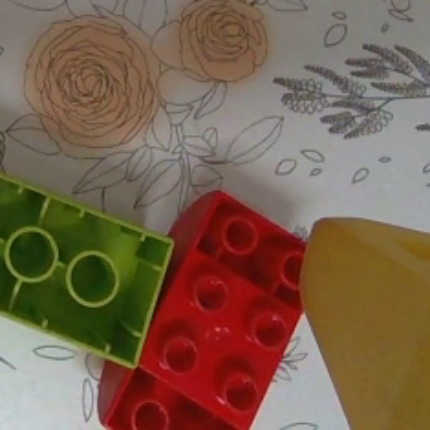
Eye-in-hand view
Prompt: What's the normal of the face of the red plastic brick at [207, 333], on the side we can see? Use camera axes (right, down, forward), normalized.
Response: [0.37, 0.02, -0.93]

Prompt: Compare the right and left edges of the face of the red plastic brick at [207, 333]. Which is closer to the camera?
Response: the left edge

